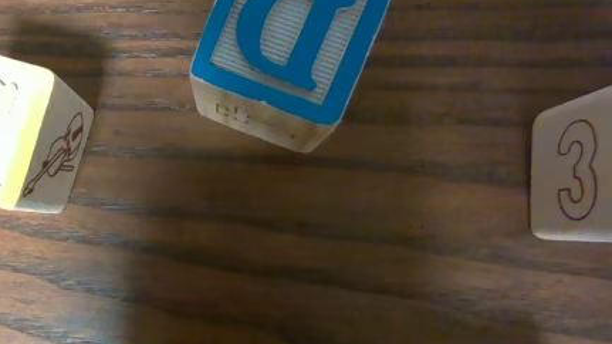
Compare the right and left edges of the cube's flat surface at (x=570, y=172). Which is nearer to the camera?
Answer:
right
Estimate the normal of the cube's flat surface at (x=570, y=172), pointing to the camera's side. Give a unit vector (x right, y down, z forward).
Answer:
x=-0.99, y=-0.03, z=-0.14
